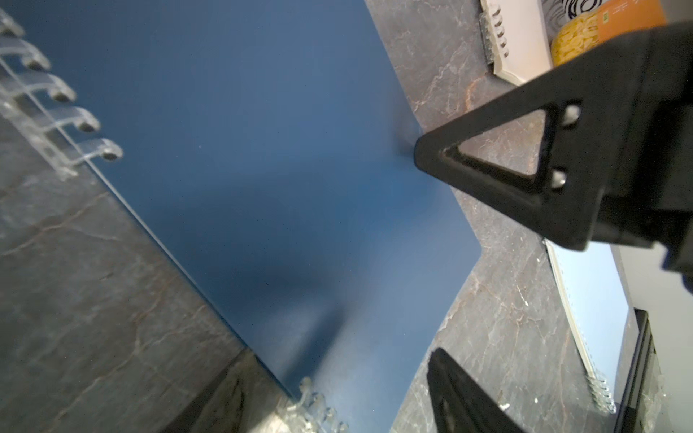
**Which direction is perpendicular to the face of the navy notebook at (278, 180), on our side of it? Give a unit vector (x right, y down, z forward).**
[0.53, -0.12, -0.84]

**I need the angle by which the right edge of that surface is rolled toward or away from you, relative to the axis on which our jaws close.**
Away by 32°.

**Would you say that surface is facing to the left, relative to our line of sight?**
No.

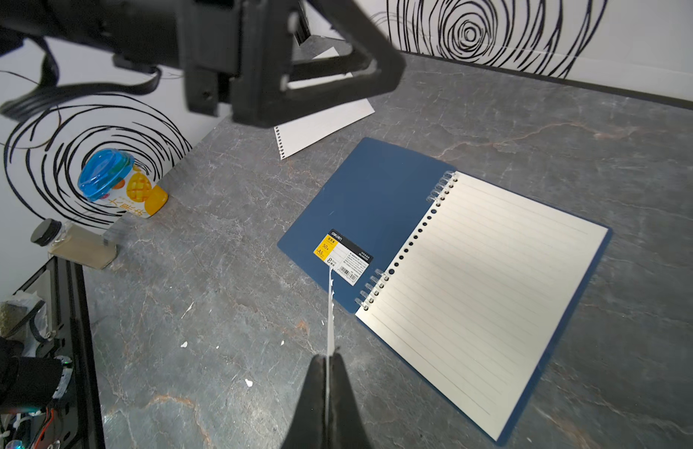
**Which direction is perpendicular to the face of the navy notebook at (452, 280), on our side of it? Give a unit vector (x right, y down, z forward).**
[-0.27, -0.48, -0.83]

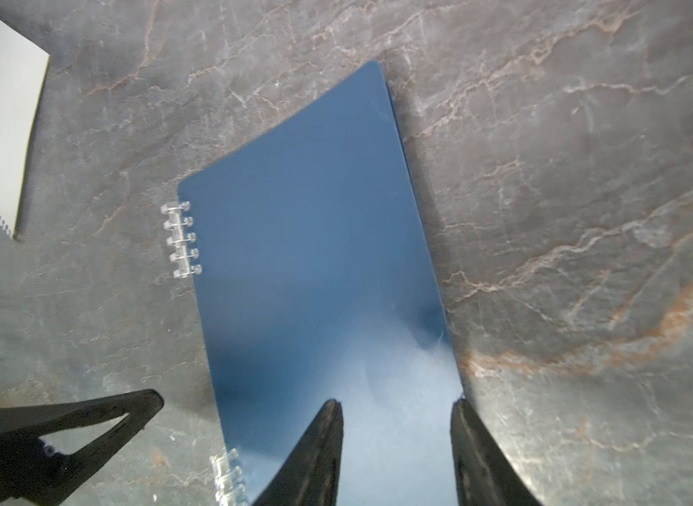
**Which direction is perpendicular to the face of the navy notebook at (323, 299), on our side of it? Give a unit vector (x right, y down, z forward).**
[-0.52, 0.04, -0.85]

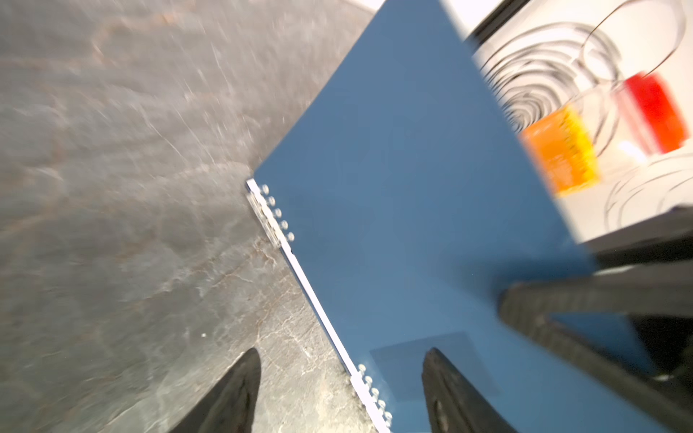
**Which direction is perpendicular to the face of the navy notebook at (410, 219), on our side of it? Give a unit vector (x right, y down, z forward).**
[-0.49, 0.28, -0.82]

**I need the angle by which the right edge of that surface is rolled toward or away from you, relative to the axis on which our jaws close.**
Toward by 30°.

